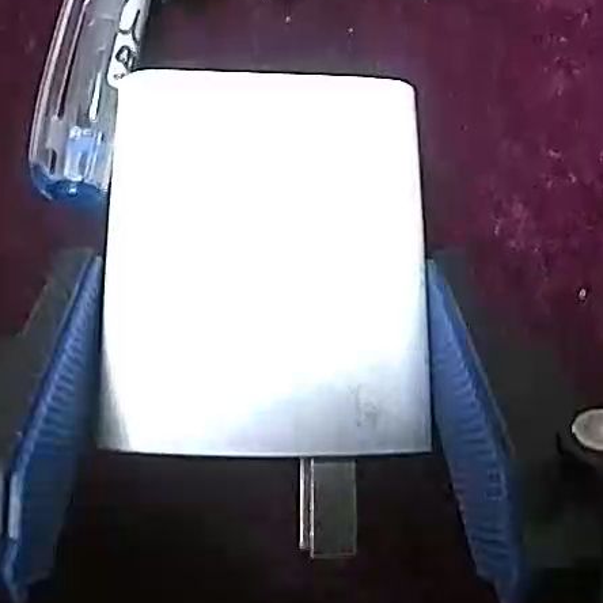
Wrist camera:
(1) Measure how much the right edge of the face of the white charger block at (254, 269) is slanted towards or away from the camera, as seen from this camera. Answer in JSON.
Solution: {"direction": "away", "degrees": 4}
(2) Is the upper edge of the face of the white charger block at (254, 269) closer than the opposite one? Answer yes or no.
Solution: no
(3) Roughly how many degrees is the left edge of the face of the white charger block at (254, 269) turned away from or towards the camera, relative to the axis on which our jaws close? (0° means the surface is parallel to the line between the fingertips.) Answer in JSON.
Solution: {"direction": "towards", "degrees": 4}
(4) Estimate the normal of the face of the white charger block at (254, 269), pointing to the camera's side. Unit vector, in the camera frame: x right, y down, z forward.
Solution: [0.12, -0.25, -0.96]
